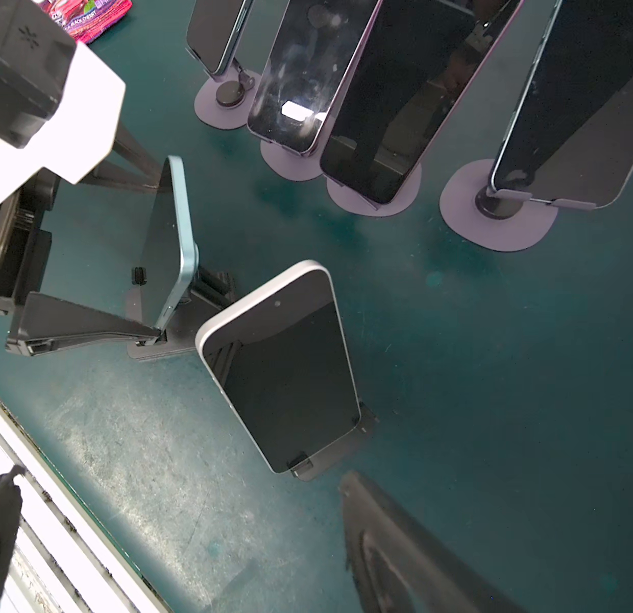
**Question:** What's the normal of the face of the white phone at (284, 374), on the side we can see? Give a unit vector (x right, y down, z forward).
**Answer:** x=0.56, y=0.53, z=-0.64

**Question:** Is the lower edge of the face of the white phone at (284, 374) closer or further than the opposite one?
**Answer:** further

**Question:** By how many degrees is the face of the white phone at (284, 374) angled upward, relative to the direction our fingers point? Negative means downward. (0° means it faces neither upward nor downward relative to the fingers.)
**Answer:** -6

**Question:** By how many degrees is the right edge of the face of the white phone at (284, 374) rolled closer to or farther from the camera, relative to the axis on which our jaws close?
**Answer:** farther by 16 deg

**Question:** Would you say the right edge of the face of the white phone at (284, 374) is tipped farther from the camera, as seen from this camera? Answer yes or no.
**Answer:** yes

